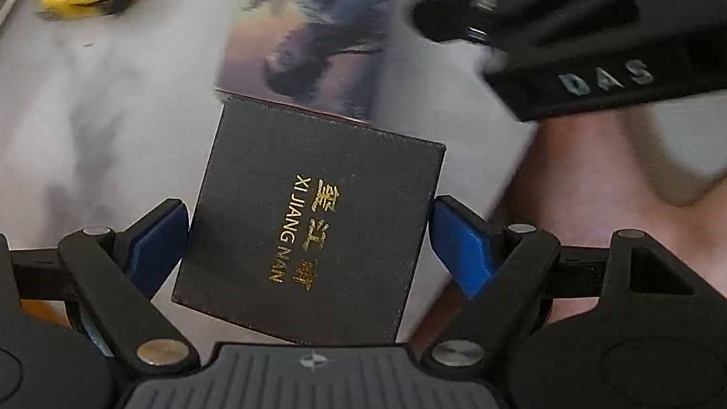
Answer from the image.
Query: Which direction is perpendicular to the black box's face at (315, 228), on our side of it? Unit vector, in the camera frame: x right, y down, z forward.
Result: x=-0.04, y=-0.02, z=-1.00
